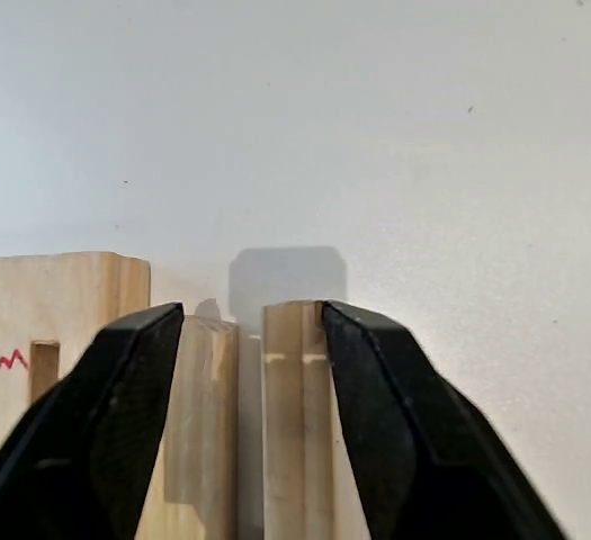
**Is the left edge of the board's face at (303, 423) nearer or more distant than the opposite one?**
More distant.

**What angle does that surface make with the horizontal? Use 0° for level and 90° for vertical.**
5°.

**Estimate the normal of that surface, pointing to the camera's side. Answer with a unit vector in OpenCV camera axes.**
[-0.19, -0.18, -0.96]

